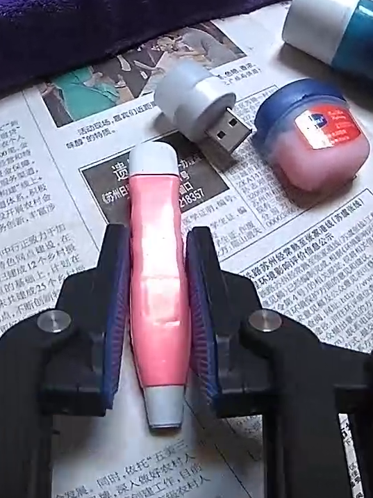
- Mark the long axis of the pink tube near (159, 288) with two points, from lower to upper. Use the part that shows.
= (163, 432) and (155, 142)
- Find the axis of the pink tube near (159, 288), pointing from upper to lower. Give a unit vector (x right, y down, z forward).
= (0.05, 0.95, -0.31)
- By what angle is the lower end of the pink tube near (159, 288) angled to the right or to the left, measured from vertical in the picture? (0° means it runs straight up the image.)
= 2 deg right
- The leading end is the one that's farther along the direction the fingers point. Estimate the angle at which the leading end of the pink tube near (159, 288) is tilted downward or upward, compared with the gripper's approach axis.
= 41 deg up
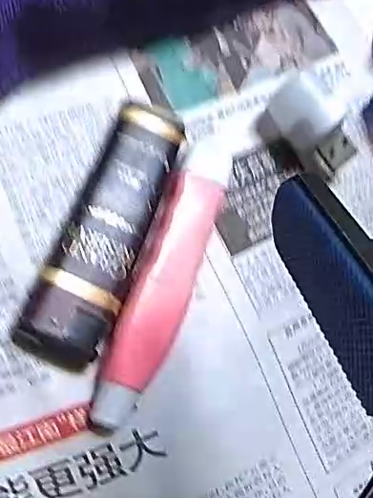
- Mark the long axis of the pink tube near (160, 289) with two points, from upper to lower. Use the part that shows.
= (211, 142) and (99, 431)
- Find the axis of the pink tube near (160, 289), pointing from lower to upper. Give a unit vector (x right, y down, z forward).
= (0.29, -0.89, 0.35)
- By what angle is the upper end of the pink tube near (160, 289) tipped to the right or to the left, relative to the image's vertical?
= 21 deg right
